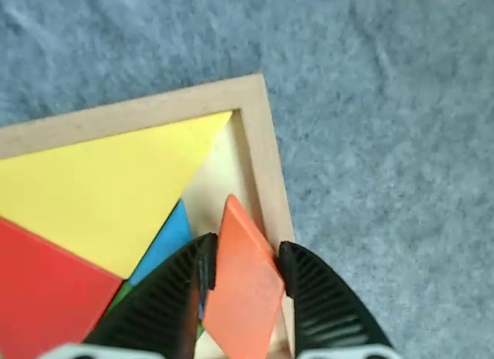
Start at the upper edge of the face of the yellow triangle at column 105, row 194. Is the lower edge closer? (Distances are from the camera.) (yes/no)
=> No
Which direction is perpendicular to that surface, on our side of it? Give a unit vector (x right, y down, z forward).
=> (0.10, 0.21, -0.97)
